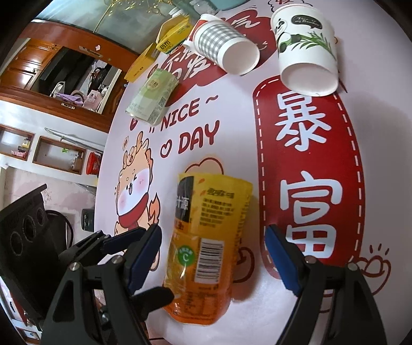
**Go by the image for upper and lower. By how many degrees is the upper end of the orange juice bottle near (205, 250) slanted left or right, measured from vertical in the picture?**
right by 8°

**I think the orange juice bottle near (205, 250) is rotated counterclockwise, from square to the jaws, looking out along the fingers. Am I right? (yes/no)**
no

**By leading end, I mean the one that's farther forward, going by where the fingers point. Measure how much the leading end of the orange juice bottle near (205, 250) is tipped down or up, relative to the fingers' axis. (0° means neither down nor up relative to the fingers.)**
up by 69°

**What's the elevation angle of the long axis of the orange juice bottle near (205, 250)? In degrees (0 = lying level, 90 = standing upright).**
0°

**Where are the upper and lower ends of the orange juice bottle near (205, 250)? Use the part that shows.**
(215, 174) and (194, 324)

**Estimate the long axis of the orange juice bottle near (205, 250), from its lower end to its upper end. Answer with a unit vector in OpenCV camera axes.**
(0.14, -0.98, 0.17)

